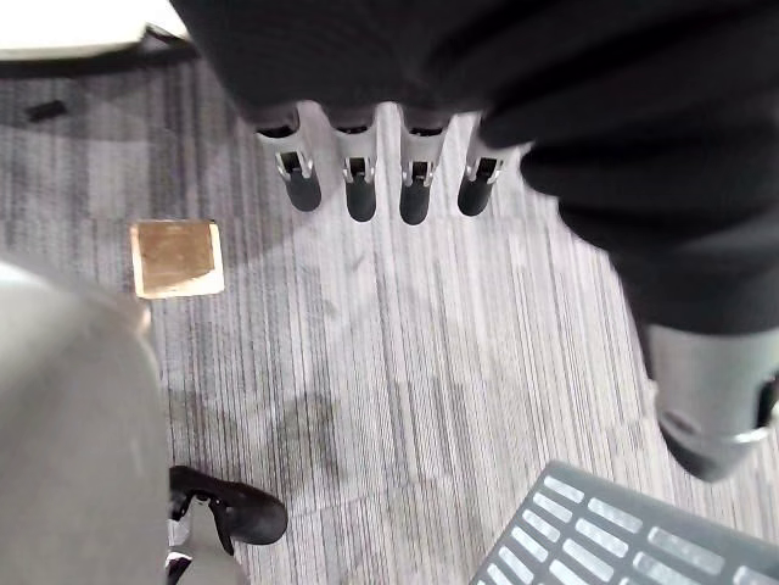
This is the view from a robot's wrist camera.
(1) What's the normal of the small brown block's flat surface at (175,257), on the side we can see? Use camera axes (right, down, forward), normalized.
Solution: [0.29, -0.13, -0.95]
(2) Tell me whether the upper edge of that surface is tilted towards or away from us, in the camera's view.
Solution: Away.
